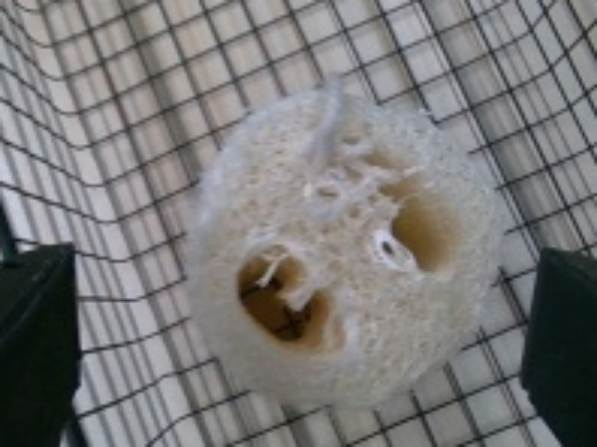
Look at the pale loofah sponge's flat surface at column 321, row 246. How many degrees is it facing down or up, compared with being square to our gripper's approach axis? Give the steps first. Normal (right, down, forward): (0.07, 0.11, -0.99)
Fingers: (-0.09, -0.29, 0.95)
Result: up by 10 deg
